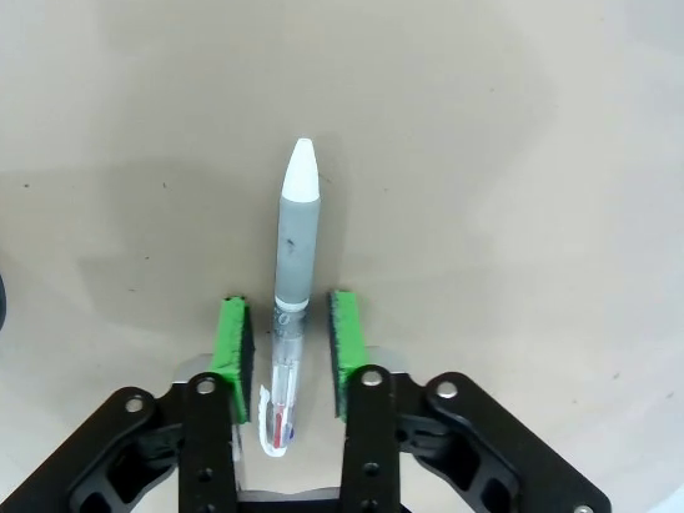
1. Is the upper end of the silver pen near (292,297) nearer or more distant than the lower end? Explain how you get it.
Ends: upper (306,139); lower (276,455)
Axis, lower to upper (right, down, forward): x=0.13, y=-0.83, z=-0.55
Result: Nearer
